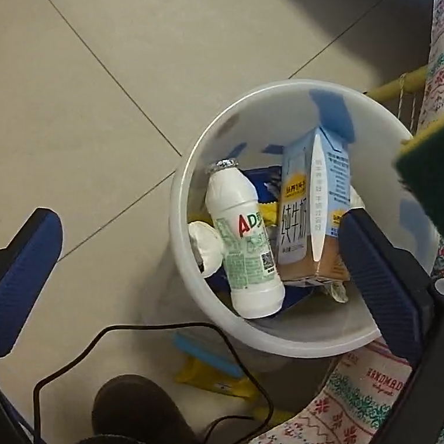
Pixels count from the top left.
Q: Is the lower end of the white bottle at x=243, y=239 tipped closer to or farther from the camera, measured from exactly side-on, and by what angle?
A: 4° farther
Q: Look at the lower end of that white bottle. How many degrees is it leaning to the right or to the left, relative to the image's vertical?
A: 16° right
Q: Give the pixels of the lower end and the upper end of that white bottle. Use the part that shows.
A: x=265, y=316 and x=221, y=160
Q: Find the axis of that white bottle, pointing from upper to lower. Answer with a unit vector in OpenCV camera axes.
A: x=0.27, y=0.96, z=0.00
